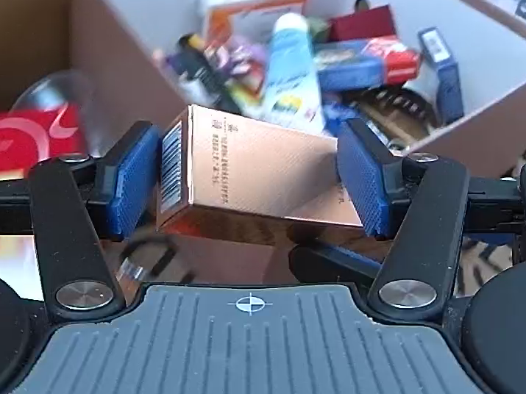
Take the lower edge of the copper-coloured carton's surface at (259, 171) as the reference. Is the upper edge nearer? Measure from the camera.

no

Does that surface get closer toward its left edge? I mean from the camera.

yes

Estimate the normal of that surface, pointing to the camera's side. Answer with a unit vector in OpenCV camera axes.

(0.46, -0.28, -0.85)

